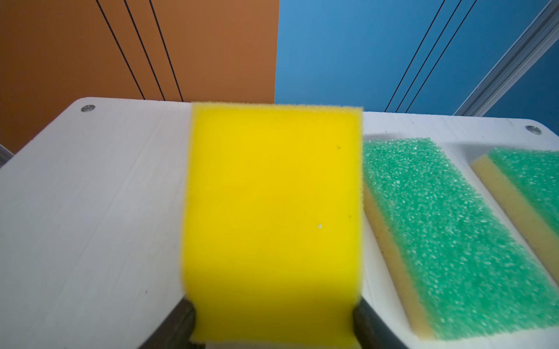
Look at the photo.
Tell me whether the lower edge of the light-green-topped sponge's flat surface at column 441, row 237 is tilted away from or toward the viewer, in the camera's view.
Toward
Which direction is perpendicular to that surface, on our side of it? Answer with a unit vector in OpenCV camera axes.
x=0.04, y=-0.62, z=-0.79
